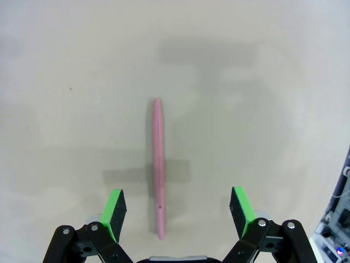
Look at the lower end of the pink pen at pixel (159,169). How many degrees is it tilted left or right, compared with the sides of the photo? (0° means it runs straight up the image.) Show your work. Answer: Ends: lower (162,239); upper (157,98)
Result: 2 degrees right.
